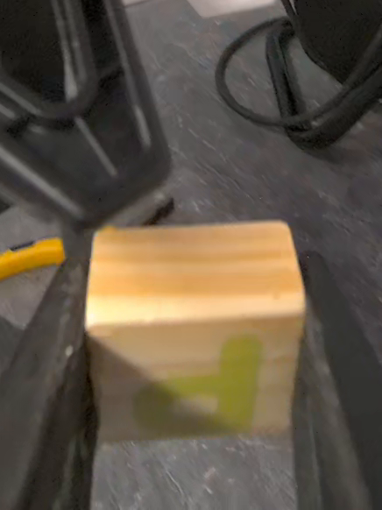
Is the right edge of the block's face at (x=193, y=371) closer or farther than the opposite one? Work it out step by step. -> Normal (right, down, forward): [0.09, 0.76, -0.65]
Result: Farther
